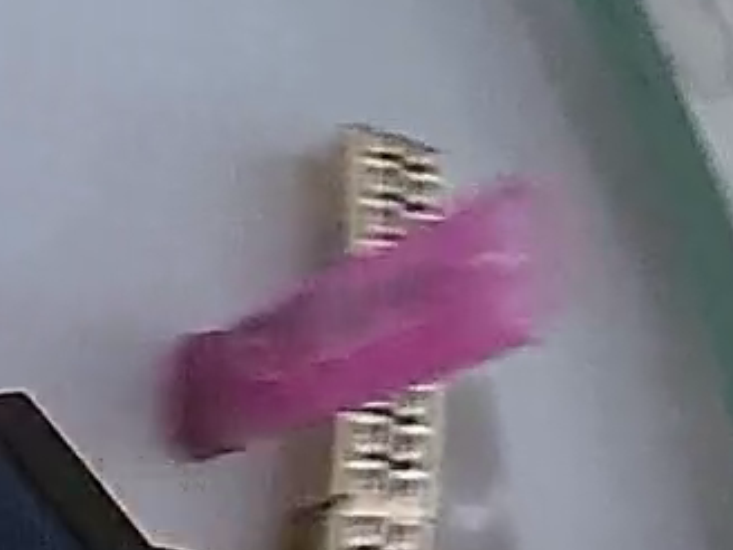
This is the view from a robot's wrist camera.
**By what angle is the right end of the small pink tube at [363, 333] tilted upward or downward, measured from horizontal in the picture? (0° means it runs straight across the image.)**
26 degrees upward

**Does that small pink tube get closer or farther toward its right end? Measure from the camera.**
Closer

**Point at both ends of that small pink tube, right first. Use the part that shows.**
[550, 236] and [169, 418]

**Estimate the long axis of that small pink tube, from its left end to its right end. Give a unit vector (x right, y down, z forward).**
[0.60, -0.28, -0.75]

